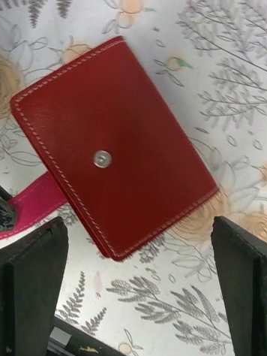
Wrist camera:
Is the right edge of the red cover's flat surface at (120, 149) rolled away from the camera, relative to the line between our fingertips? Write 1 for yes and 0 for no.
1
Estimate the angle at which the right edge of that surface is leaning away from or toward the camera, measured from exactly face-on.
7° away
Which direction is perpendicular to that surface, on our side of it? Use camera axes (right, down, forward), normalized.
x=0.16, y=-0.04, z=-0.99
